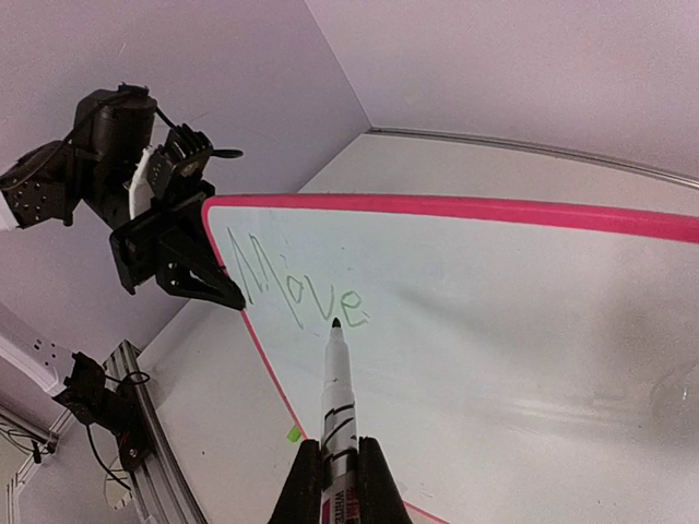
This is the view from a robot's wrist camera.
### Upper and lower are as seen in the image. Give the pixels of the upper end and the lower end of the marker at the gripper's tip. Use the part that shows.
(337, 318) and (339, 523)

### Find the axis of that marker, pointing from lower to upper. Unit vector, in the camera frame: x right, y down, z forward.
(-0.03, -0.41, 0.91)

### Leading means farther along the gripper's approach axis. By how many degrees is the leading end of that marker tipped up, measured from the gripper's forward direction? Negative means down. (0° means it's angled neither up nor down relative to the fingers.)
-2

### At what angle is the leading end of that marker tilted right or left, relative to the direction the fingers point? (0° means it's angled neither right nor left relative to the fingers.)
Left by 1°.

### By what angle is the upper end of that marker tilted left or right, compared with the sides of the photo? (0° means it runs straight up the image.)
Left by 1°.

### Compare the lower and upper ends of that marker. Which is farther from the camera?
Upper.

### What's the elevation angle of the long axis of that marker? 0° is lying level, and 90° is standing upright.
17°.

